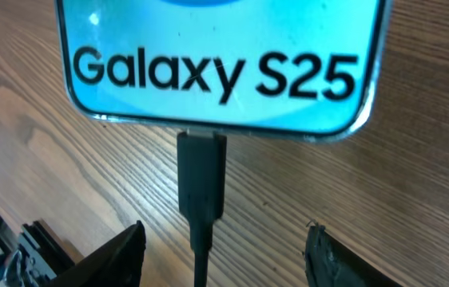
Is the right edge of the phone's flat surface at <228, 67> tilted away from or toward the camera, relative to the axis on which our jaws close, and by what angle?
11 deg toward.
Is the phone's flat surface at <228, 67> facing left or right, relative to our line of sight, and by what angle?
11 deg left.
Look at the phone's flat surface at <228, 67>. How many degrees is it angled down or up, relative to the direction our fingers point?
8 deg up.
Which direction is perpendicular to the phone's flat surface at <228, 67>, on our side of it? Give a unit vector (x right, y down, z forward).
[-0.20, 0.28, -0.94]
